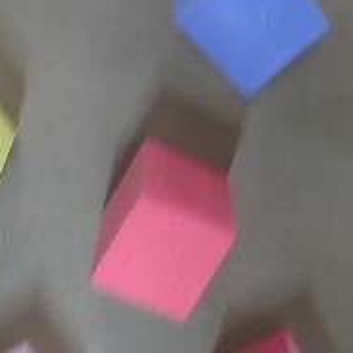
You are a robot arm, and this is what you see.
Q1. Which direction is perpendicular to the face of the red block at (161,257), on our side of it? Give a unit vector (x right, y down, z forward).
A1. x=0.01, y=0.52, z=-0.85

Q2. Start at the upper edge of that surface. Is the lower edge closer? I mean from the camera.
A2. no

